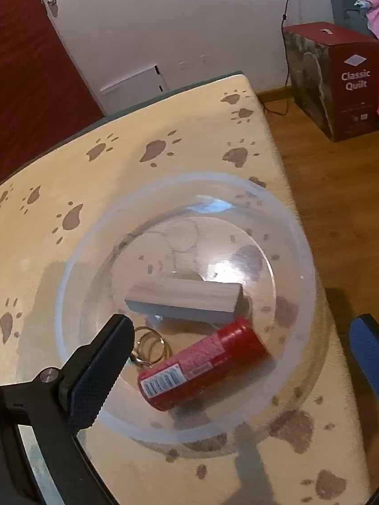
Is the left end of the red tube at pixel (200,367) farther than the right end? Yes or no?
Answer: yes
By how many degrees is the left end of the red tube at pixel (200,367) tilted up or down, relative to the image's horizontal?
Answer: 30° down
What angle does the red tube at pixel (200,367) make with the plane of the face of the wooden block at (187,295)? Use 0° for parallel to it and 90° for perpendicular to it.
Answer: 14°
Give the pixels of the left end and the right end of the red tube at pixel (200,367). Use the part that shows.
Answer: (143,398) and (256,333)
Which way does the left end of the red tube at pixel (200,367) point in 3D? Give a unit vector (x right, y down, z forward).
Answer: x=-0.84, y=0.54, z=0.09
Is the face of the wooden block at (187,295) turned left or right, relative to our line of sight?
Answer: left
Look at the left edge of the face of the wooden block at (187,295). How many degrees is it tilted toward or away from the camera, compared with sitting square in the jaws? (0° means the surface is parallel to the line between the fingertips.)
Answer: 7° away from the camera
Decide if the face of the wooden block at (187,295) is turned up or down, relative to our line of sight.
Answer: up
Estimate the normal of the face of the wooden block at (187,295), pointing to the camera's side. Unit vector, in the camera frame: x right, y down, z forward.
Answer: x=-0.25, y=-0.72, z=-0.65
